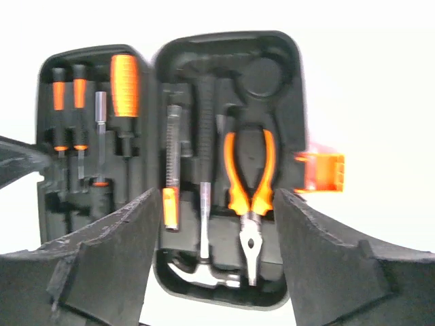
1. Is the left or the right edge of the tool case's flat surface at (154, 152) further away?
The left edge.
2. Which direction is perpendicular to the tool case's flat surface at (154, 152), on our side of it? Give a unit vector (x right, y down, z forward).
x=-0.28, y=0.02, z=-0.96
